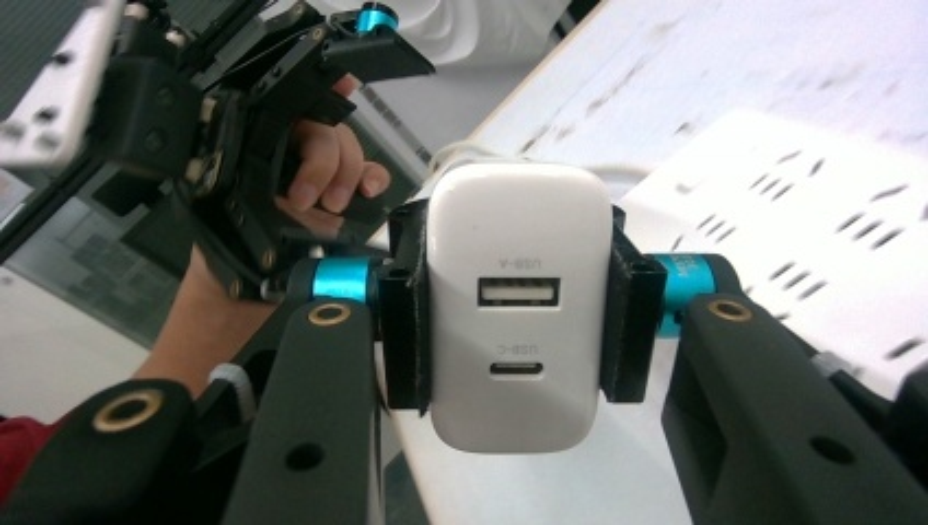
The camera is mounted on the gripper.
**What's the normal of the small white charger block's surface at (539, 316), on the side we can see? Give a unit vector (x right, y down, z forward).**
[-0.03, 0.20, -0.98]

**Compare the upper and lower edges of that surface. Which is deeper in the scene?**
lower

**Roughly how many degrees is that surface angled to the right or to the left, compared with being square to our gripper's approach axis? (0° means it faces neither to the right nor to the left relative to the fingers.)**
left by 2 deg

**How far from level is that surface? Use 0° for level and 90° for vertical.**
70 deg

